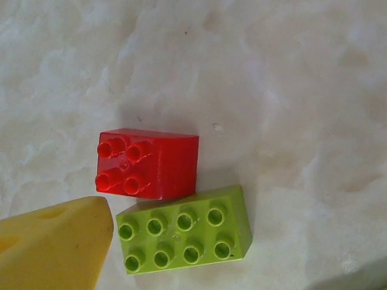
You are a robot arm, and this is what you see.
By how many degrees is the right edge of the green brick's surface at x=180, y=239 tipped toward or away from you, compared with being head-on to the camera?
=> toward by 26°
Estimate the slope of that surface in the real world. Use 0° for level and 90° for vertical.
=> 3°
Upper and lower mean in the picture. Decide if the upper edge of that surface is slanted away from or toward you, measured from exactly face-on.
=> toward
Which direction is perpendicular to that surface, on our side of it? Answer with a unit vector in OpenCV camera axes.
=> [-0.39, 0.09, -0.92]
